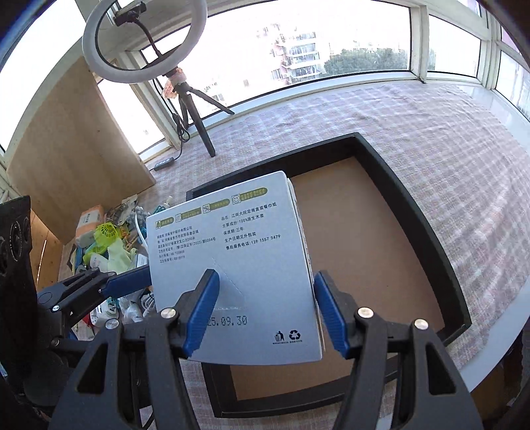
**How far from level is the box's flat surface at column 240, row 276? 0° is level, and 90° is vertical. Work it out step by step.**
Normal (right, down, forward): [-0.24, -0.24, -0.94]
Up: [-0.25, -0.52, -0.82]
Result: 18 deg

